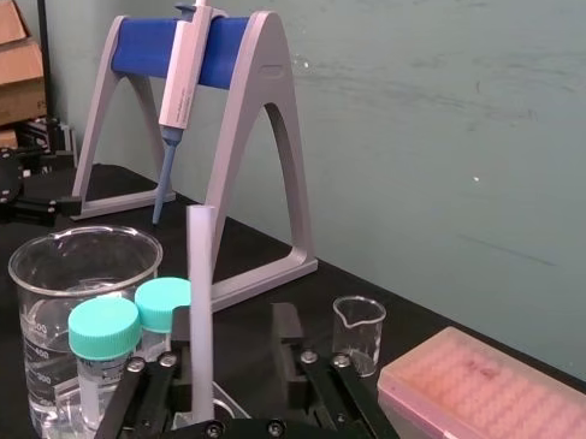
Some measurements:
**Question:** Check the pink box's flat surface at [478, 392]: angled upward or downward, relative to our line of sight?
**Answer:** Upward.

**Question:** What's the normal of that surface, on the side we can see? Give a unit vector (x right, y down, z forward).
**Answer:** (0.06, -0.91, -0.42)

